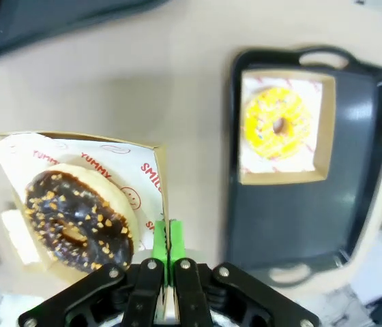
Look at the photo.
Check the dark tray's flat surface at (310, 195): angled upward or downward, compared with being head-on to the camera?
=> down
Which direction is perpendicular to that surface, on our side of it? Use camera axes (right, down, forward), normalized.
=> (0.06, 0.35, -0.93)
